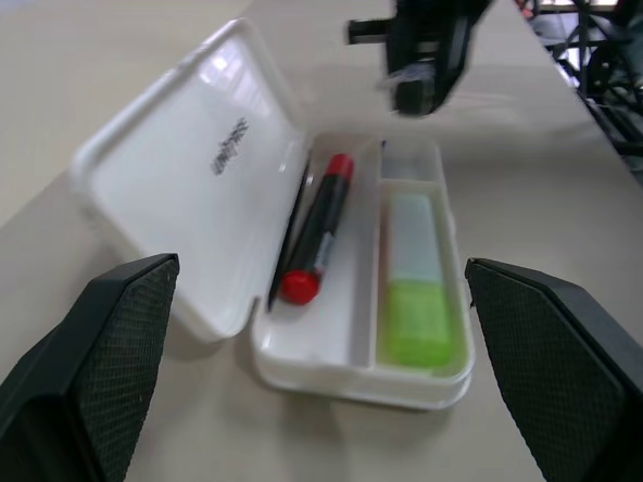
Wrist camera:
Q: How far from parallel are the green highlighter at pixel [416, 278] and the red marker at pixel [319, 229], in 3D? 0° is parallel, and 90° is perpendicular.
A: 5°
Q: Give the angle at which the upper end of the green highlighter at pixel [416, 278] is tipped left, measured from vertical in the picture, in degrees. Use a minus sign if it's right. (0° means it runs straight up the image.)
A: 3
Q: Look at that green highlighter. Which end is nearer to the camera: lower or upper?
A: Lower
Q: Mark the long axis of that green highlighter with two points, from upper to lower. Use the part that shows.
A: [410, 192] and [421, 367]
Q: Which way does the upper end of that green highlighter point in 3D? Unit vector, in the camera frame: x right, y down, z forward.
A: x=0.13, y=-0.61, z=0.78
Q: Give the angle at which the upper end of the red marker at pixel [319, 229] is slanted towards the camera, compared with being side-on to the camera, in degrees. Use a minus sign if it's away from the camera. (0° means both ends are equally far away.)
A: -52
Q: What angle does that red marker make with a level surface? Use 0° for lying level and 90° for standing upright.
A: 1°
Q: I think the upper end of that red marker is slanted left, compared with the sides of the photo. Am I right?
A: No
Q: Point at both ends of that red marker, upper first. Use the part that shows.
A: [343, 153] and [296, 303]
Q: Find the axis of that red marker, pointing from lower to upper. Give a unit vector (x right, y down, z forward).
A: x=0.19, y=-0.64, z=0.74
